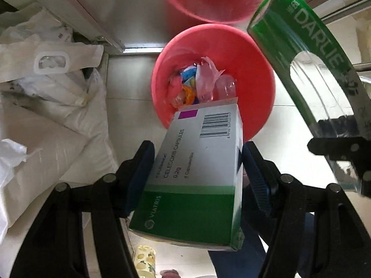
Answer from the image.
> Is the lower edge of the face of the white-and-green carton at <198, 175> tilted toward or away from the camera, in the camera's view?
toward the camera
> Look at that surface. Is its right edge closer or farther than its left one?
closer
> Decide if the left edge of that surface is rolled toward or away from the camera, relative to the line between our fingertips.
away from the camera
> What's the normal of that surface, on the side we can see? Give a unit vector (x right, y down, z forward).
[-0.28, -0.70, -0.66]
